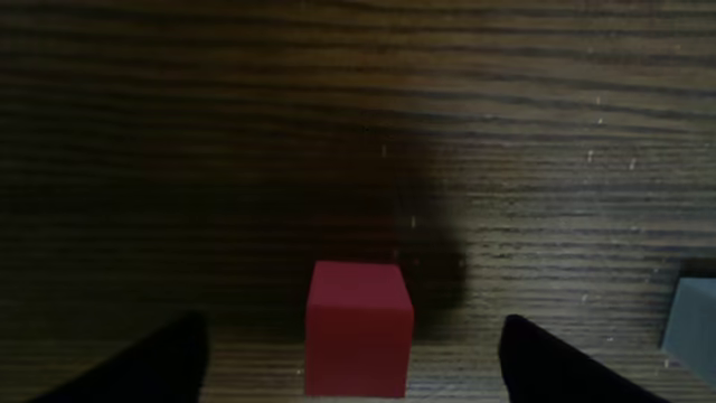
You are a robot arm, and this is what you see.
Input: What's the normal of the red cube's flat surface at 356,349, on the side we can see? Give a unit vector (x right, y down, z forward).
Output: [0.01, 0.15, -0.99]
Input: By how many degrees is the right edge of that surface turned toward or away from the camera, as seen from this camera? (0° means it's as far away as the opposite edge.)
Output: 0 deg
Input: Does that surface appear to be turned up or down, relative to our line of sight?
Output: Down
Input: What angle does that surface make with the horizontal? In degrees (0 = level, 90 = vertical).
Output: 3 deg
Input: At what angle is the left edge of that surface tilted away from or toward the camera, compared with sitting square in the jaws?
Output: Toward the camera by 3 deg
